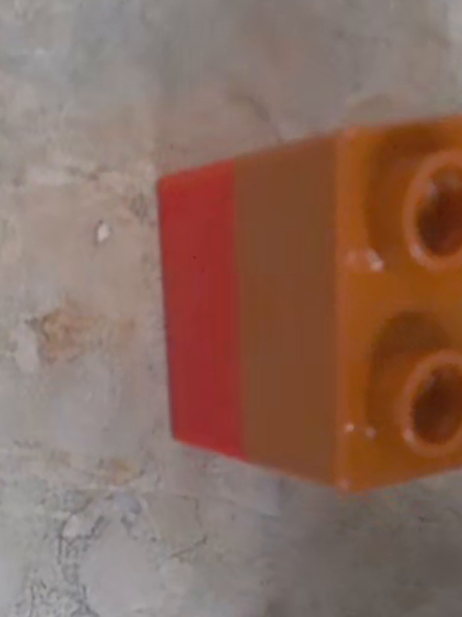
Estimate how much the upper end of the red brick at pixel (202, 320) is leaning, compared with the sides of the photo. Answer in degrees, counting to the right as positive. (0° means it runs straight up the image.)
-2
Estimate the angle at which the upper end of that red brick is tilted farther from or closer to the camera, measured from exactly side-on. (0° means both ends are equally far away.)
7° closer to the camera
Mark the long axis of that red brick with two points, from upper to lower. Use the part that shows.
(195, 166) and (208, 463)
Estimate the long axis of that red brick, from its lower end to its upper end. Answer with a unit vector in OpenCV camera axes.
(-0.06, -0.99, -0.11)
